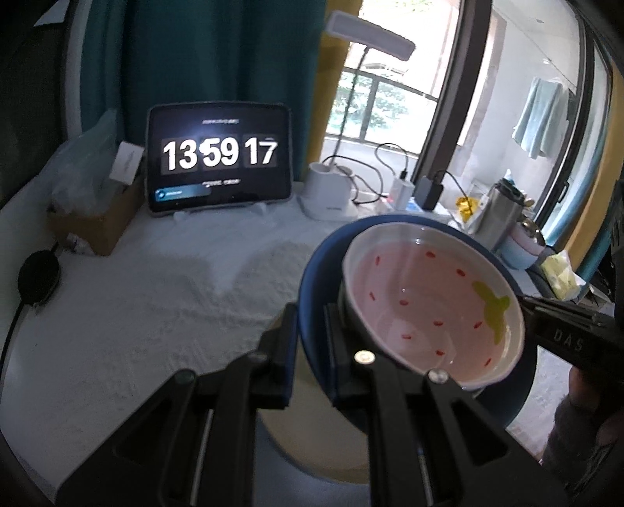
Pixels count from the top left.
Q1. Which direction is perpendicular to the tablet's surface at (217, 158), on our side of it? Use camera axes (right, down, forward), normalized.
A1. [0.48, 0.21, -0.85]

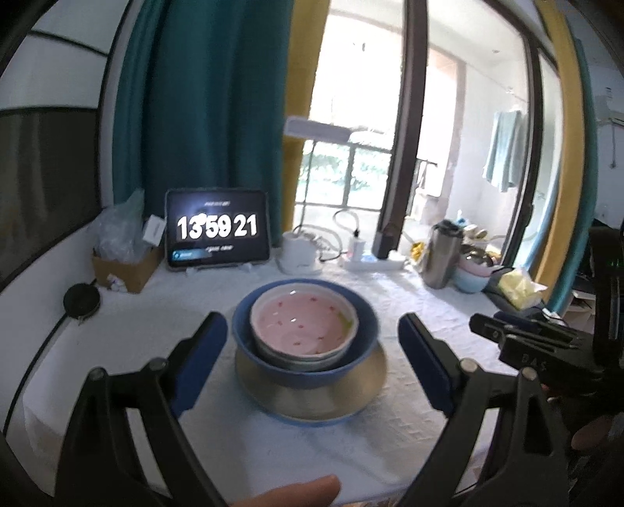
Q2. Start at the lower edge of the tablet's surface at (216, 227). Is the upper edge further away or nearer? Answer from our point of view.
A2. further away

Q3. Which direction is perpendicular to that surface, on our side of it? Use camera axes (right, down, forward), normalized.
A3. [0.49, -0.07, -0.87]

